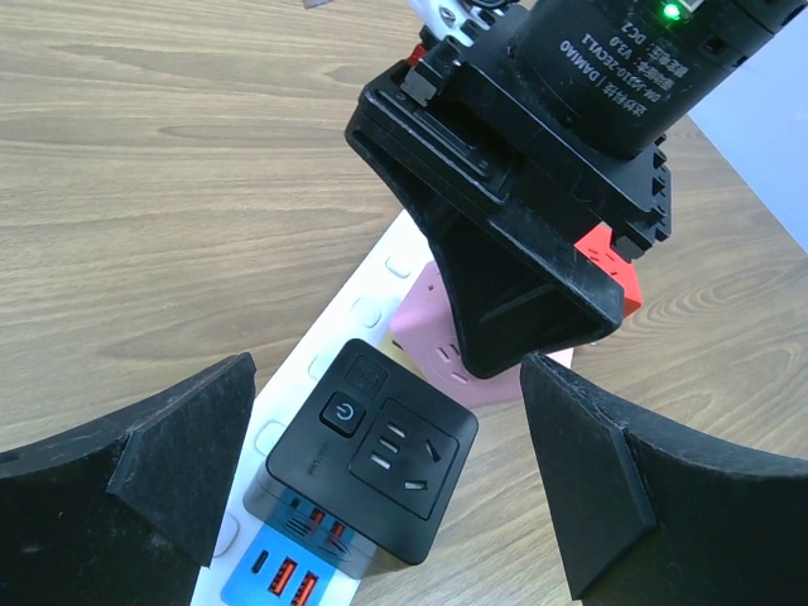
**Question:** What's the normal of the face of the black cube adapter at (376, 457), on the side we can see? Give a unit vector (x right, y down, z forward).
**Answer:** x=0.34, y=-0.50, z=-0.80

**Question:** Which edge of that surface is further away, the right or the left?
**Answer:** the right edge

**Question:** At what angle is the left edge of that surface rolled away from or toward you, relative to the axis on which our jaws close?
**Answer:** toward me by 21°

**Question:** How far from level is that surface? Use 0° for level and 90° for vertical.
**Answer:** 3°

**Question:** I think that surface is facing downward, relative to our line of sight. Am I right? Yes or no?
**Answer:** no

